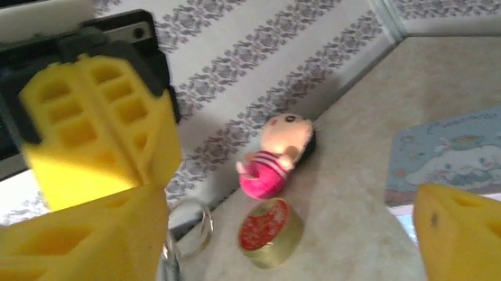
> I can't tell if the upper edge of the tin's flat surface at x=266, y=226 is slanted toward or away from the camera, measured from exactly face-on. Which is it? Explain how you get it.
Normal (right, down, forward): [-0.55, -0.73, -0.40]
Result: away from the camera
